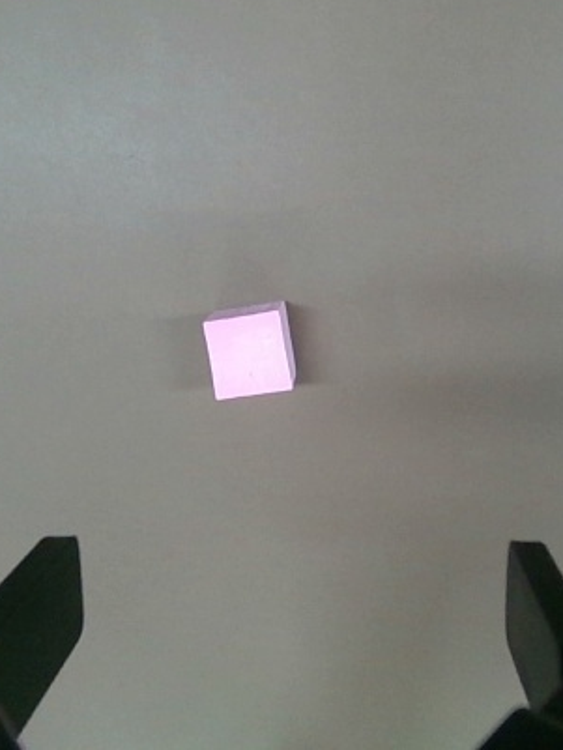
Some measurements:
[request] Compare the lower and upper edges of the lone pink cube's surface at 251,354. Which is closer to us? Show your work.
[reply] Normal (right, down, forward): (-0.07, 0.23, -0.97)
Result: the upper edge
